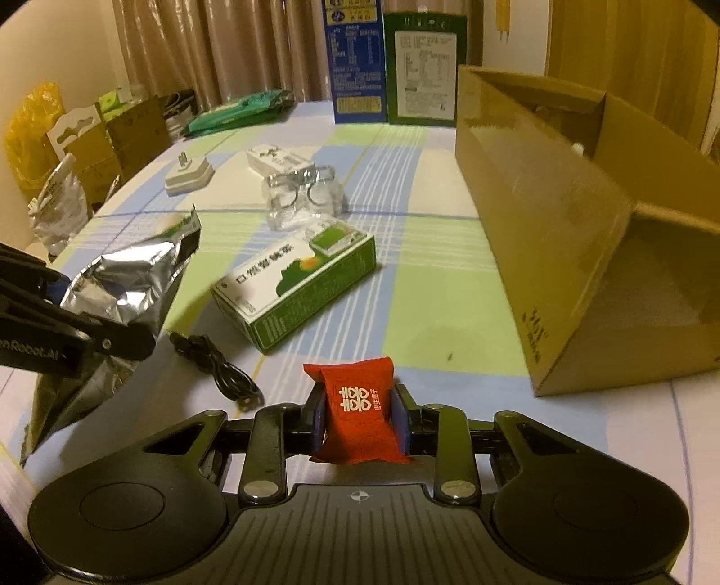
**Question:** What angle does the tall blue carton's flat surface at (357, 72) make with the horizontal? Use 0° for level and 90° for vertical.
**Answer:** 89 deg

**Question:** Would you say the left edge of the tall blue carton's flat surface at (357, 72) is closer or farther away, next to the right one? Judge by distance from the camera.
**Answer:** Farther away

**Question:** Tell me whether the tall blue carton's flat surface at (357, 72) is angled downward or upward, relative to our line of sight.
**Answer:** Down

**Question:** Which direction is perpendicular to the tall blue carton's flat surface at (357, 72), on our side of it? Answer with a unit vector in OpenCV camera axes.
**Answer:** (-0.16, 0.71, -0.69)

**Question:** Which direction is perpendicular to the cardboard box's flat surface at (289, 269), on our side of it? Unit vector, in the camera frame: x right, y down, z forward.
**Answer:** (-0.04, -0.67, -0.74)

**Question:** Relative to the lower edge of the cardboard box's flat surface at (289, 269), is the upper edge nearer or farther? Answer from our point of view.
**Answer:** Farther

